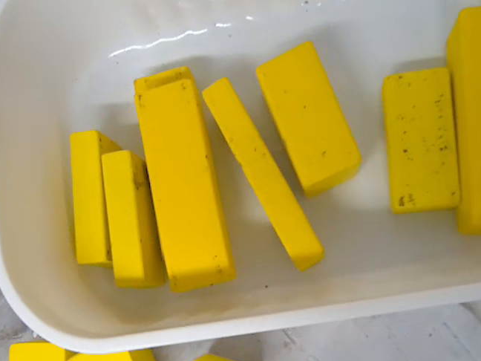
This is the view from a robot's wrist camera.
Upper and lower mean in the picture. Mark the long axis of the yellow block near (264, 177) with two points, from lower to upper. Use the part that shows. (312, 265) and (213, 84)
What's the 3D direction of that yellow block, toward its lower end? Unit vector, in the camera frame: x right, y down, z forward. (0.49, 0.83, -0.27)
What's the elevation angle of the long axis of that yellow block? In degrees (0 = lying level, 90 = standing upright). 0 degrees.
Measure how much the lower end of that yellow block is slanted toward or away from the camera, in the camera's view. 15 degrees toward.
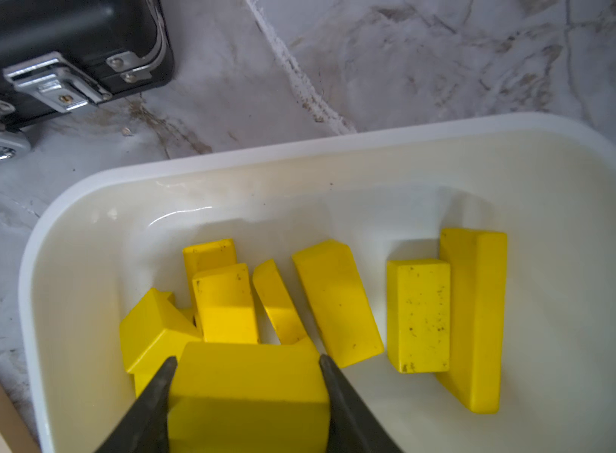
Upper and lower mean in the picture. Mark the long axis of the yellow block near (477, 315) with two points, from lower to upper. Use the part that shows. (475, 412) and (479, 229)
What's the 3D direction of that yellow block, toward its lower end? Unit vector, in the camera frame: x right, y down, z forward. (0.00, 1.00, 0.04)
